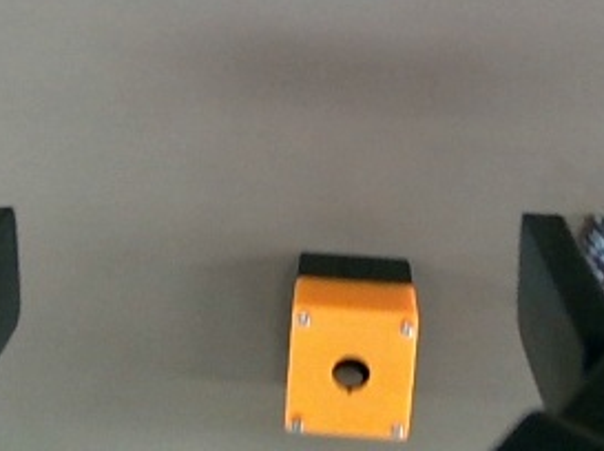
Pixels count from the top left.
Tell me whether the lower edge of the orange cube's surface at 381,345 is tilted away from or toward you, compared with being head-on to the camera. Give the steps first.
Normal (right, down, forward): x=-0.06, y=0.44, z=-0.90
Result: Away from me

